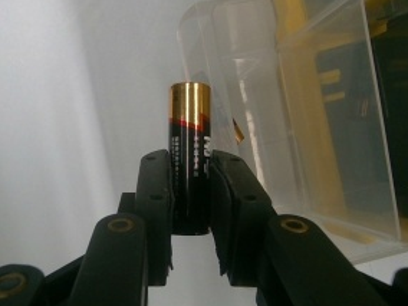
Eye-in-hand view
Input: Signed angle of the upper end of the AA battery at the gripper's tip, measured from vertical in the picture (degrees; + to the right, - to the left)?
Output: 1
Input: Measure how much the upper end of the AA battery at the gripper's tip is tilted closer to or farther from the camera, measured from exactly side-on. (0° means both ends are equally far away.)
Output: 7 degrees closer
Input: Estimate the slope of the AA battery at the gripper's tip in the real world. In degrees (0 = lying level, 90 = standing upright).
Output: 6 degrees
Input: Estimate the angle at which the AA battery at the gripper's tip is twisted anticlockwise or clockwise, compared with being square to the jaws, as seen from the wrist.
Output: 0 degrees
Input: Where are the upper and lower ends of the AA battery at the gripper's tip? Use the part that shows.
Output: 194,82 and 191,235
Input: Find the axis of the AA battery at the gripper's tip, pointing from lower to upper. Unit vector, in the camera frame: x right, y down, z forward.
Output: (0.02, -1.00, -0.09)
